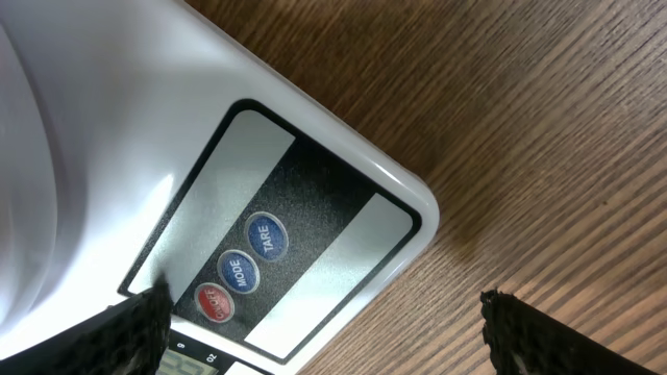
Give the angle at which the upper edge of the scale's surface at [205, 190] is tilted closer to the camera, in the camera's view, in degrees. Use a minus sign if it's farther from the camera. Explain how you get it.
Normal (right, down, forward): x=0.04, y=0.41, z=-0.91
Result: 26
